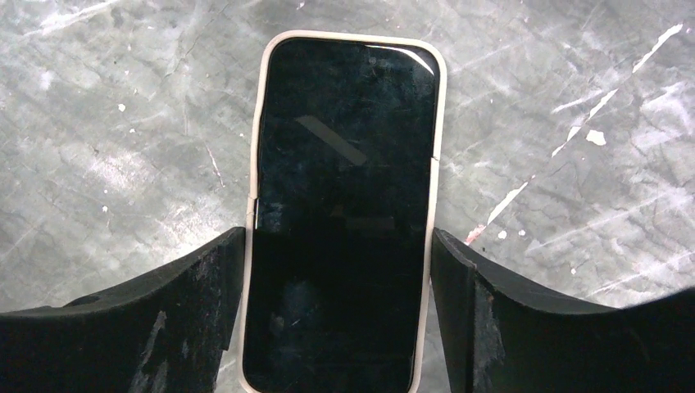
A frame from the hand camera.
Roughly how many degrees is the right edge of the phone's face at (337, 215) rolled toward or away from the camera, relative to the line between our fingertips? 1° away from the camera
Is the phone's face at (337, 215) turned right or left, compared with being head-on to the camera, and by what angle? 2° left
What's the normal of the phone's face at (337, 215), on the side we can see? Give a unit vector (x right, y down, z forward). x=-0.01, y=-0.01, z=-1.00
